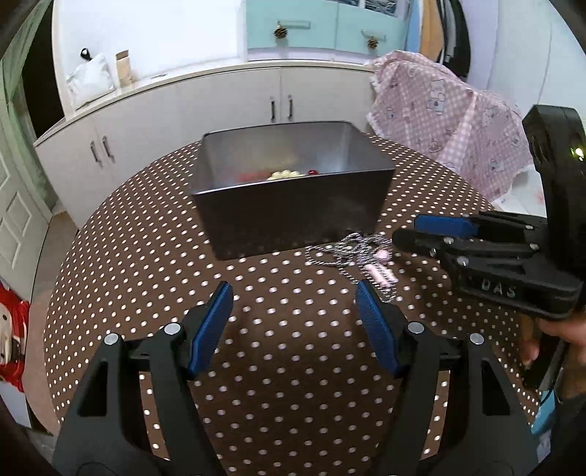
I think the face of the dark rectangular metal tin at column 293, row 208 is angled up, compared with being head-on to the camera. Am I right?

no

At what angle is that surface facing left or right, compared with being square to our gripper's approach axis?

15° right

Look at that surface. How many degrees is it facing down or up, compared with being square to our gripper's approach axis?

32° down

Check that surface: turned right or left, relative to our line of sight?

right

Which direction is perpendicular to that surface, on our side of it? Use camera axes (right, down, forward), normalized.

x=0.23, y=0.75, z=-0.62

